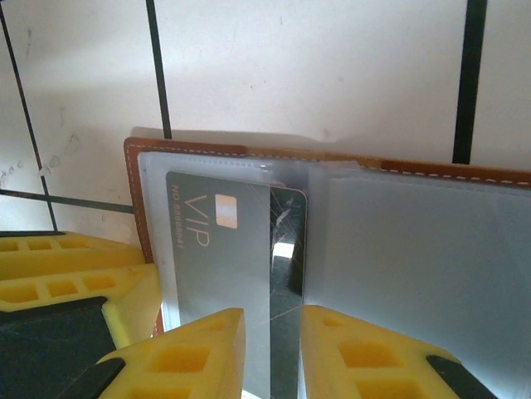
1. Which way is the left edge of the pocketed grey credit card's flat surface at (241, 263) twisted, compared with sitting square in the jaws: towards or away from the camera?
away from the camera
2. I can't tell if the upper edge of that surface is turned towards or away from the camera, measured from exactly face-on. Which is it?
towards the camera
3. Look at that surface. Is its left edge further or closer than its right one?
further
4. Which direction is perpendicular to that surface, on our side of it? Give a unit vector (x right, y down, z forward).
(-0.48, 0.23, -0.85)
